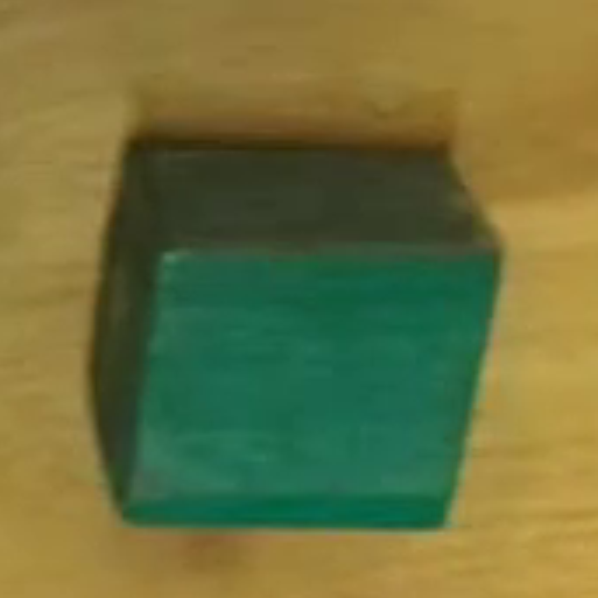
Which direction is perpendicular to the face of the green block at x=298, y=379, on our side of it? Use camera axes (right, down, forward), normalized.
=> [0.13, 0.36, -0.92]
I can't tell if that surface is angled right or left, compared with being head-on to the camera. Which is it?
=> Right
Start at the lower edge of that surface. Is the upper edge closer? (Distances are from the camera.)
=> Yes
